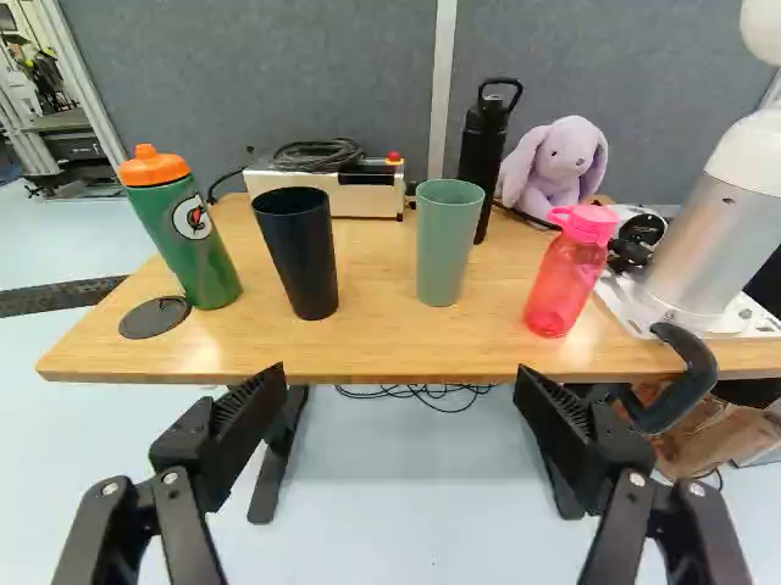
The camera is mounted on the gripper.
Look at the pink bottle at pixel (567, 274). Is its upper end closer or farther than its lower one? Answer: closer
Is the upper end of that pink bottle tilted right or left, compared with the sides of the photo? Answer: right
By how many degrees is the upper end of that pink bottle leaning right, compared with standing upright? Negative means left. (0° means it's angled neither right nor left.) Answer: -1
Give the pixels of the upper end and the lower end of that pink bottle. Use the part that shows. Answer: (597, 205) and (539, 335)
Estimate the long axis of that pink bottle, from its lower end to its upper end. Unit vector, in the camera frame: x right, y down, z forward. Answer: x=0.02, y=-0.82, z=-0.57
